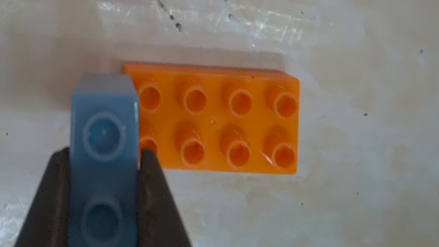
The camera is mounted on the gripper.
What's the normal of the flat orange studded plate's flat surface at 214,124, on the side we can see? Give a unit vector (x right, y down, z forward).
[0.33, 0.25, -0.91]

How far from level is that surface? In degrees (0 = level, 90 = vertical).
4°.

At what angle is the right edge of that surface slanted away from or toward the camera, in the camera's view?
Away from the camera by 20°.

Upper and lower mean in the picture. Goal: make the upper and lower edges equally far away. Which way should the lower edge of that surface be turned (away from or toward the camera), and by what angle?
Turn it toward the camera by 16°.

